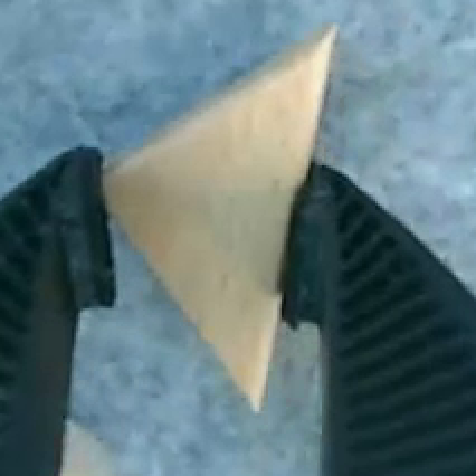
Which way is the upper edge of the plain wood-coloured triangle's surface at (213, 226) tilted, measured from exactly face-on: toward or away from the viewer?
toward

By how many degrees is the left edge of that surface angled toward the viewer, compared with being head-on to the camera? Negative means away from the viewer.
-4

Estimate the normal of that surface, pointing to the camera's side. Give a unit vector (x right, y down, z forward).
x=-0.03, y=0.52, z=-0.86

